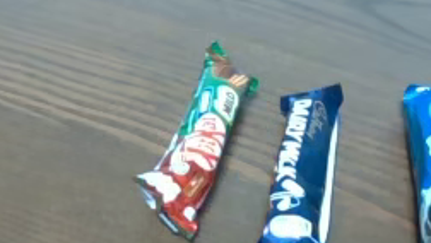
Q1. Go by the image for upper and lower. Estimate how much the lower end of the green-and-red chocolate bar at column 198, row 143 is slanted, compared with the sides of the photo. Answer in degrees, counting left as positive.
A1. 25

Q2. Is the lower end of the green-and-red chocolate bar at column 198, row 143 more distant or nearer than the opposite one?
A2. Nearer

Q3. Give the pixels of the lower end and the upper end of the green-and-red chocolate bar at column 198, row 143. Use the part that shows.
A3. column 159, row 227 and column 240, row 54

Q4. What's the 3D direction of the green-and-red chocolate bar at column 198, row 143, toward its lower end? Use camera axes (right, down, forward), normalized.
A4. x=-0.28, y=0.58, z=-0.77

